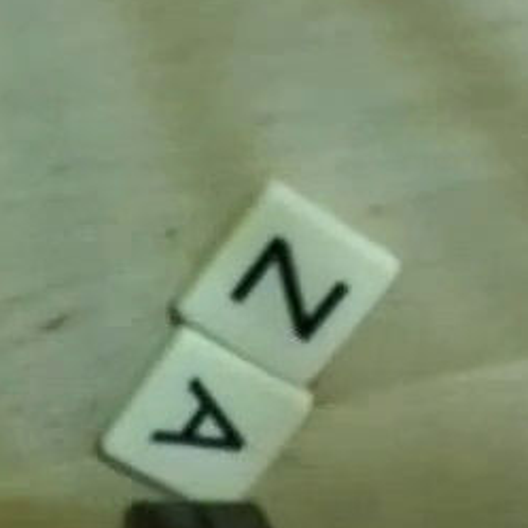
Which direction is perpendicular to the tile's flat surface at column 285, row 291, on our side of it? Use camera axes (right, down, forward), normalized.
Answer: x=0.20, y=0.32, z=-0.93
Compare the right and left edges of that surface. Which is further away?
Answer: The right edge
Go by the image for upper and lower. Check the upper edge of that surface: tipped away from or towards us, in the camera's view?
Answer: Towards us
